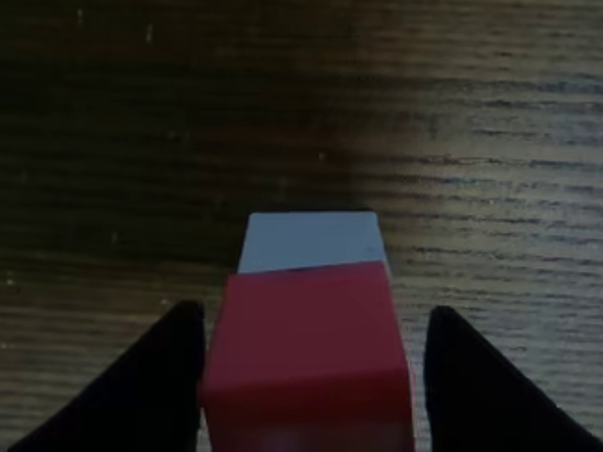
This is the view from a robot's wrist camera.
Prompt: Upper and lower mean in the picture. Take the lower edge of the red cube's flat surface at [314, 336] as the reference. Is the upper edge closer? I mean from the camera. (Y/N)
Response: N

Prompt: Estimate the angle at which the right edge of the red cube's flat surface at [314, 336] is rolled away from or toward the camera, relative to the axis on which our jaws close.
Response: 3° toward

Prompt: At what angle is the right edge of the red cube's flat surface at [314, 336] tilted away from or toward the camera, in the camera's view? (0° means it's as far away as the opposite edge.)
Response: 4° toward

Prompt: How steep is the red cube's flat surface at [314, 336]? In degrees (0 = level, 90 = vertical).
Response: 86°

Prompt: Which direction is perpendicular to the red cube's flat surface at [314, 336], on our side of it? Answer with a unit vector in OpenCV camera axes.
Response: [-0.06, -0.88, -0.47]

